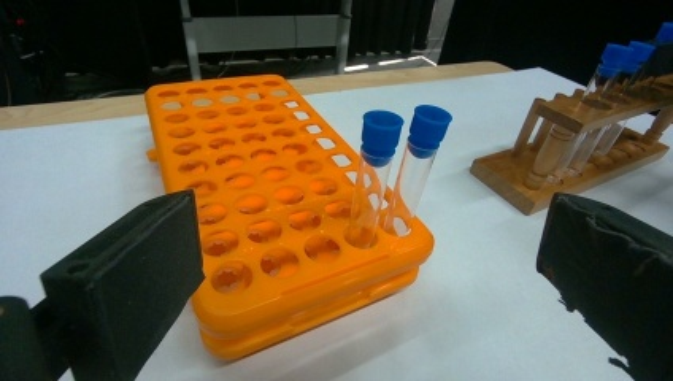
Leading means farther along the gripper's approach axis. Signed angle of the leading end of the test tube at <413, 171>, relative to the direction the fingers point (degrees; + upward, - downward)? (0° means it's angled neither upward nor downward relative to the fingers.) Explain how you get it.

Ends: lower <393, 234>; upper <434, 106>
Axis, upper to lower (right, down, forward): [-0.10, 0.74, 0.66]
Fingers: [0.00, -0.30, 0.95]
Result: -66

